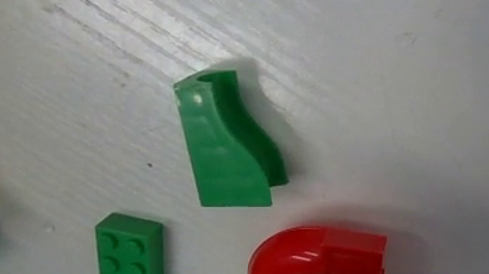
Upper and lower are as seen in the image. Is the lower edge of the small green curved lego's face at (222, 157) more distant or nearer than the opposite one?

More distant.

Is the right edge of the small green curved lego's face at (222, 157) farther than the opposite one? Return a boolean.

False

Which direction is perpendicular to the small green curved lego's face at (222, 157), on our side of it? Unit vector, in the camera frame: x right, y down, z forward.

(-0.28, 0.31, -0.91)

